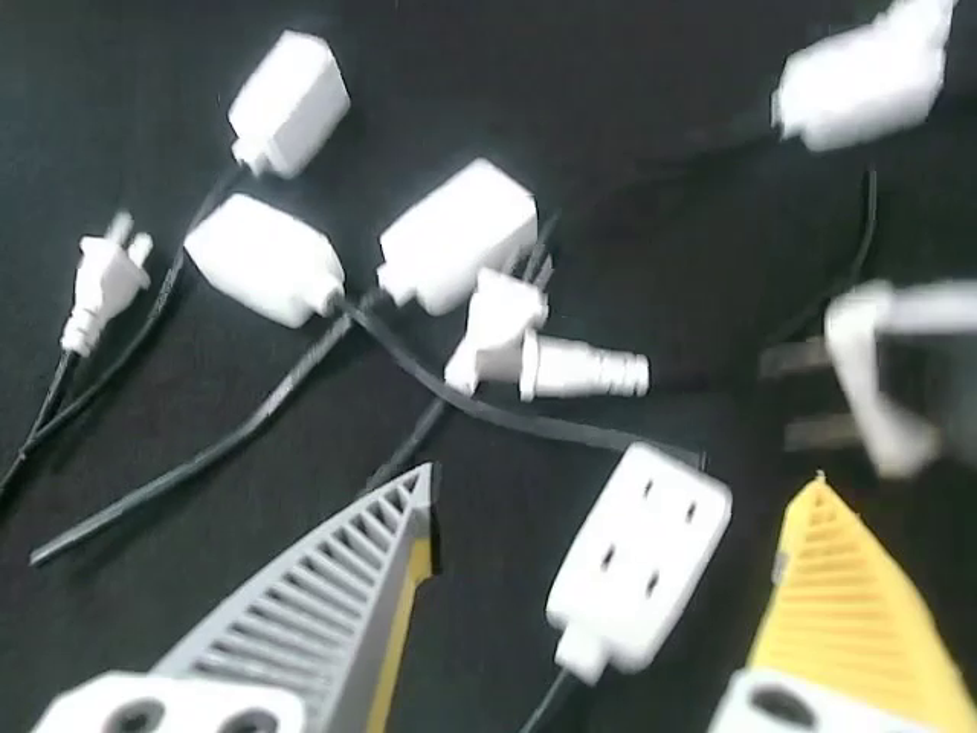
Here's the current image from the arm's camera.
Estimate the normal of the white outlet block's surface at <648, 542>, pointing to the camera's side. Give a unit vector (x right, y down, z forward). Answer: x=-0.09, y=-0.49, z=-0.87
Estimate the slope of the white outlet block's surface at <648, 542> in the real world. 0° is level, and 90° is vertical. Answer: 2°
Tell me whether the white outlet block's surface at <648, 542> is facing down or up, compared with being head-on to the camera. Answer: up
